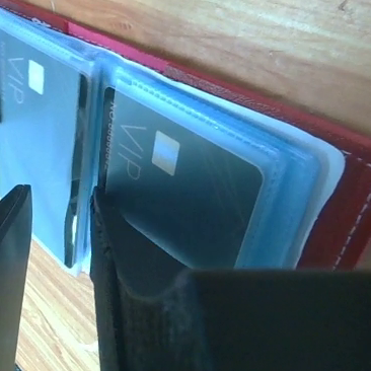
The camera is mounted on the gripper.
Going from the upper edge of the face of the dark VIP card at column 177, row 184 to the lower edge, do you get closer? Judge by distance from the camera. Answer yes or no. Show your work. Normal (right, down, forward): x=-0.62, y=0.33, z=-0.72
Result: no
